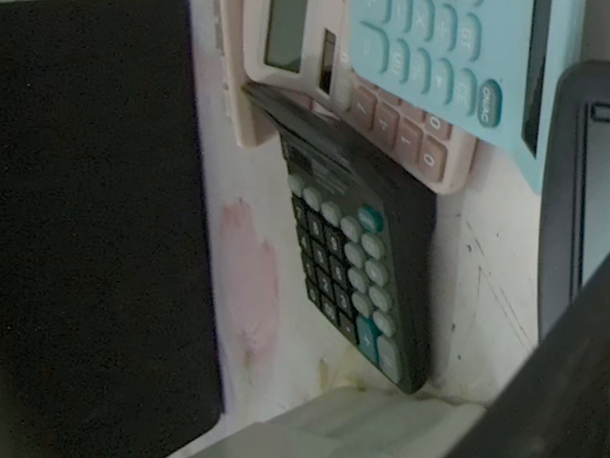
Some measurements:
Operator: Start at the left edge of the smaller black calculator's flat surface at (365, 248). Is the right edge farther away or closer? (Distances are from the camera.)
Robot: closer
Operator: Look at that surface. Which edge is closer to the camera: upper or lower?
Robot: upper
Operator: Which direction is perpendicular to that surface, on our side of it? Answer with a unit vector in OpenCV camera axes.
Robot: [-0.89, 0.39, -0.25]
